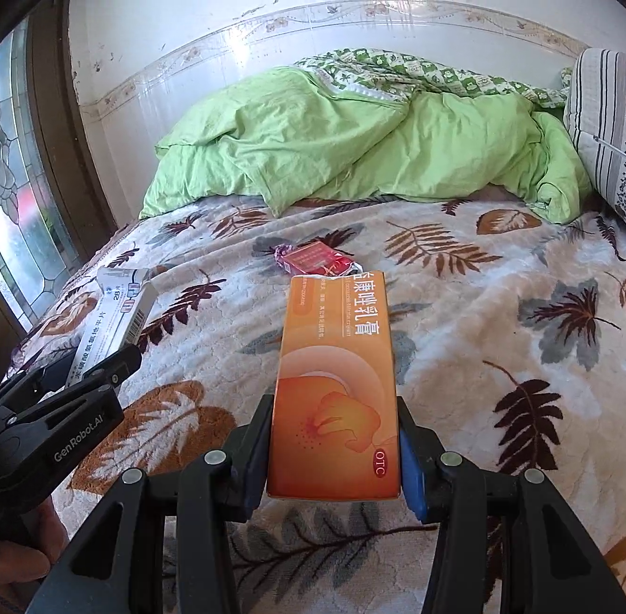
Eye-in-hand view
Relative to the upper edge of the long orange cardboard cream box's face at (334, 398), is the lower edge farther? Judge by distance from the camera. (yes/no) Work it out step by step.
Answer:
Normal (right, down, forward): (-0.14, -0.59, -0.79)
Result: No.
